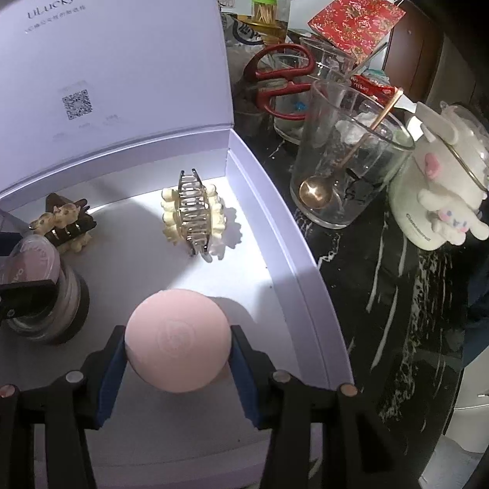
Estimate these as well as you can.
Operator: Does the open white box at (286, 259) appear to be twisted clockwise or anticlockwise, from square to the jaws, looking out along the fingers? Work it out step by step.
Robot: Ends: upper (219, 137); lower (331, 389)
Axis, lower to upper (right, down, forward): x=-0.35, y=-0.83, z=0.44
Fingers: x=-0.28, y=-0.16, z=0.95
Result: Anticlockwise
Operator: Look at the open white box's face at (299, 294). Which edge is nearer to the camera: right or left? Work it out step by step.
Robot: Normal (right, down, forward): x=-0.91, y=0.17, z=-0.37
Result: Right
